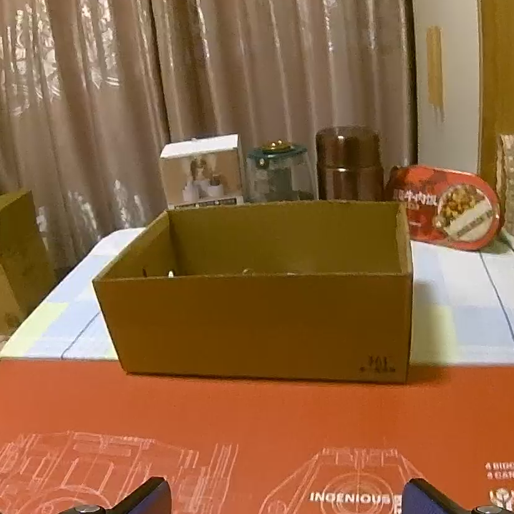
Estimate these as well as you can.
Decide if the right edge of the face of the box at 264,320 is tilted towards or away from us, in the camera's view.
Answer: Towards
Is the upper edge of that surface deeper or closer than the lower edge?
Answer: Closer
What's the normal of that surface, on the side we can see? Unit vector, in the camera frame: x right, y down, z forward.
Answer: x=-0.22, y=0.45, z=-0.87
